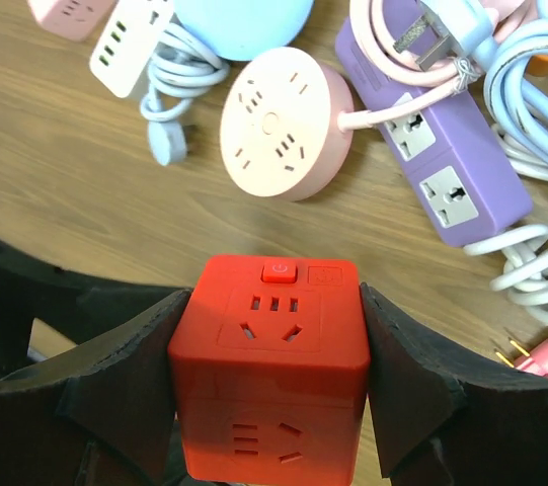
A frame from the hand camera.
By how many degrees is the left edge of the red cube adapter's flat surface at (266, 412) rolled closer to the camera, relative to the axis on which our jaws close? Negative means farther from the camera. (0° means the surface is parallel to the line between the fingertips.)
-5
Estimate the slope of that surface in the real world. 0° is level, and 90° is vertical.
23°
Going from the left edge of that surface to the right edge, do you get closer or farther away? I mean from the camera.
closer
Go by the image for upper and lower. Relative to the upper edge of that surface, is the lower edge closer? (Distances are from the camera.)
no
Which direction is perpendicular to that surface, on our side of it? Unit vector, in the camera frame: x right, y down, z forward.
[-0.11, 0.44, -0.89]
